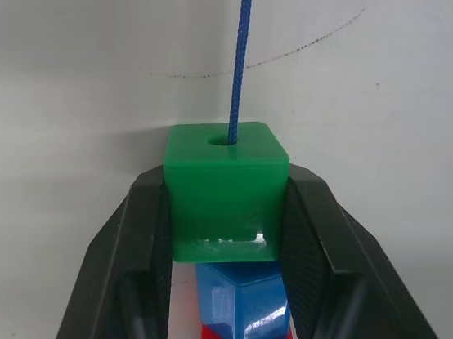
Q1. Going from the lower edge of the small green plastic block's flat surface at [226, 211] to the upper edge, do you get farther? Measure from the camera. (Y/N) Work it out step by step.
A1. Normal (right, down, forward): [0.08, 0.41, -0.91]
Result: N

